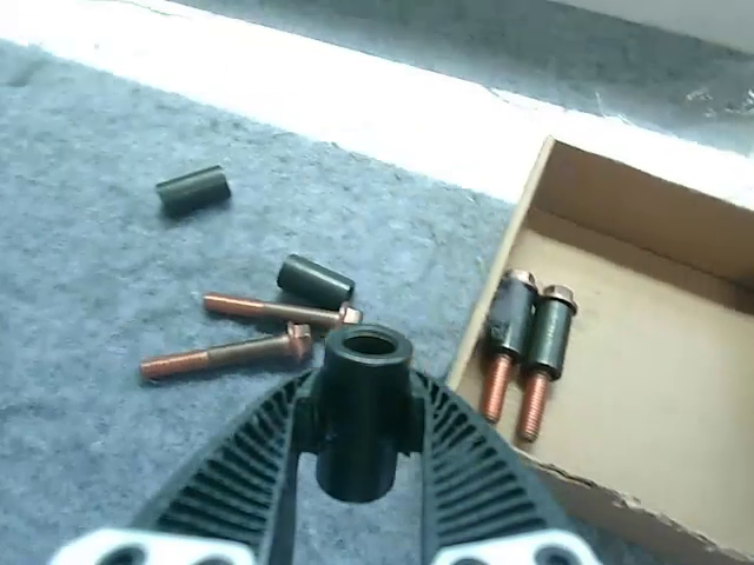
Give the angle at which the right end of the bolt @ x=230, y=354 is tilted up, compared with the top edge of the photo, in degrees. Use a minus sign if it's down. 10
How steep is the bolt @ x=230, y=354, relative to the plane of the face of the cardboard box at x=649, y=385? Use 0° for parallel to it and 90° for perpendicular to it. 5 degrees
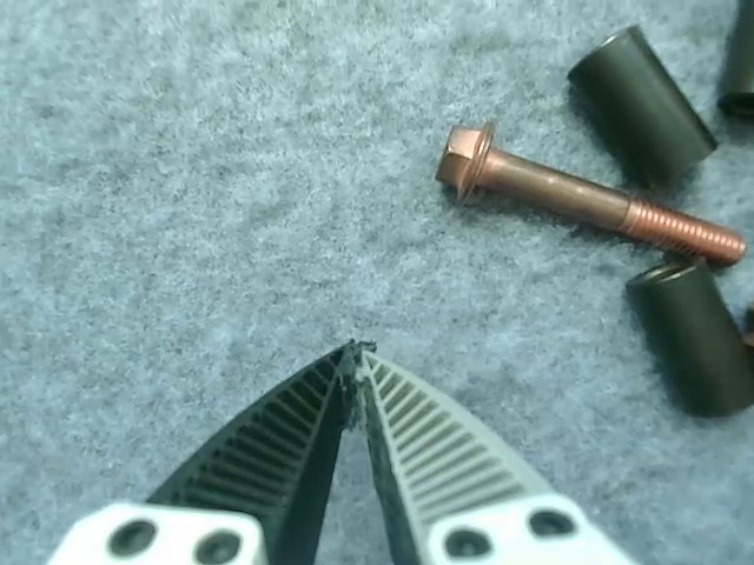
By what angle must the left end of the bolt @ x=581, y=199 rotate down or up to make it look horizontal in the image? turn it down by 19 degrees
